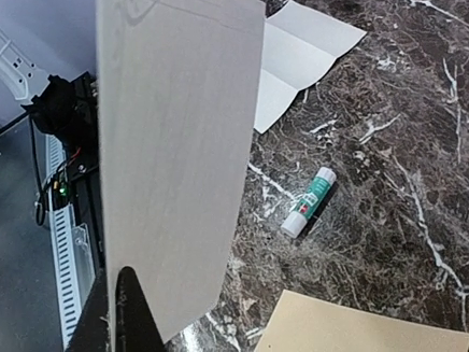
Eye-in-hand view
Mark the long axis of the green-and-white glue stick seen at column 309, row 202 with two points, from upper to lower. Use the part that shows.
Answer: column 331, row 169 and column 286, row 234
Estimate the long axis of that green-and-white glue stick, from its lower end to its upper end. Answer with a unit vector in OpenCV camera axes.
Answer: x=0.61, y=-0.76, z=0.23
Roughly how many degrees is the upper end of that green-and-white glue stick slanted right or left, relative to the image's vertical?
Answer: Right by 34°.
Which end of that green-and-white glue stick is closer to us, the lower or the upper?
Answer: The lower end.
